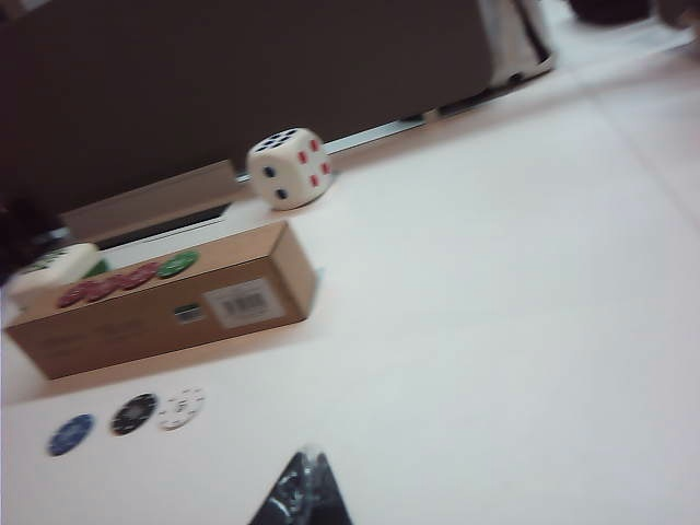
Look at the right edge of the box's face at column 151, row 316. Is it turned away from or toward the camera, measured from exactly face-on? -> toward
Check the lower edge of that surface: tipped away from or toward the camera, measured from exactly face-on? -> away
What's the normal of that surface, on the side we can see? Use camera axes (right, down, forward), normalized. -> [-0.15, 0.51, -0.85]
